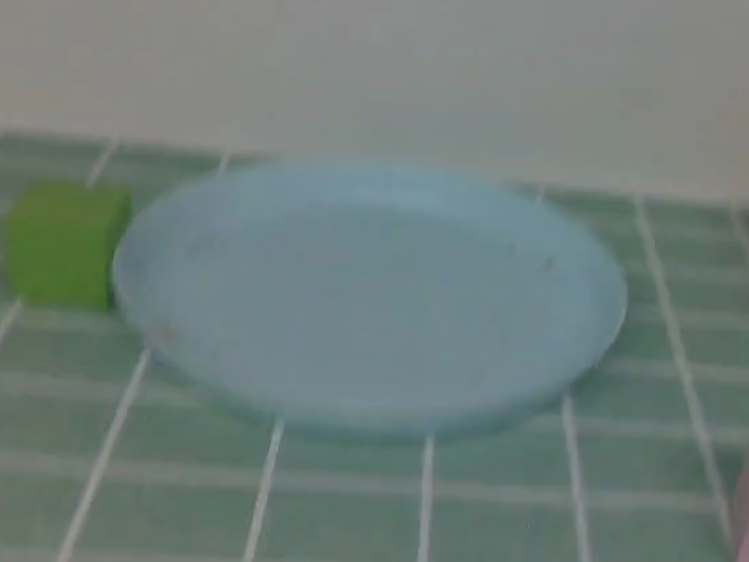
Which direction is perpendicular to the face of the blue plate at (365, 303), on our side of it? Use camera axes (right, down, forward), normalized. (0.09, -0.85, -0.52)
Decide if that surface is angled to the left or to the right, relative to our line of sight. To the right
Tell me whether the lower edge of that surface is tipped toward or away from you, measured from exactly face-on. Toward me
